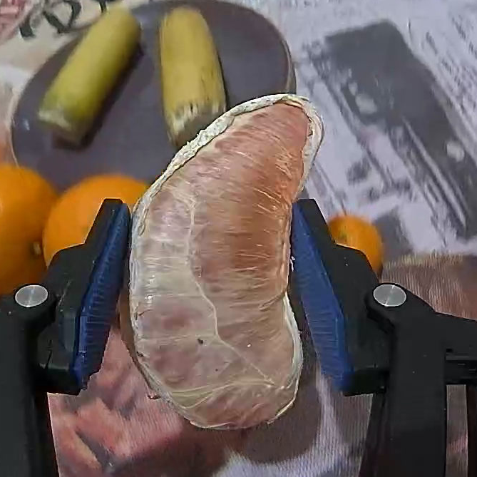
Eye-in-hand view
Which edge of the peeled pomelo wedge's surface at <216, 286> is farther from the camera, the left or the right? the right edge
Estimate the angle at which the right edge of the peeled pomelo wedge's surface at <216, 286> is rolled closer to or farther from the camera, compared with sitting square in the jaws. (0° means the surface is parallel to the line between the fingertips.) farther from the camera by 14°
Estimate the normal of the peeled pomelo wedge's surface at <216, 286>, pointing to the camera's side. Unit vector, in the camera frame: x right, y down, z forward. x=0.32, y=-0.22, z=-0.92
